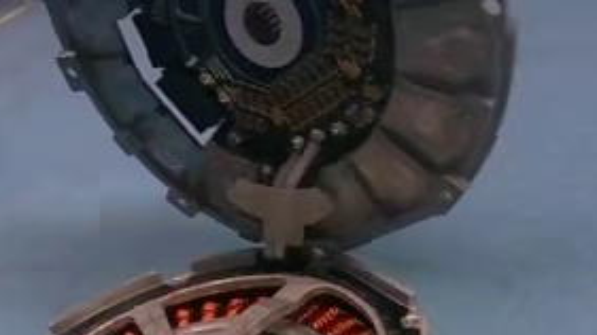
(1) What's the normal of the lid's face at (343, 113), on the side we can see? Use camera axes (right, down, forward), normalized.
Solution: (-0.38, 0.41, -0.83)
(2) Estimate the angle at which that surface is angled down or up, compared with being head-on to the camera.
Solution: down by 23°
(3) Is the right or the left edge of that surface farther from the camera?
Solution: left
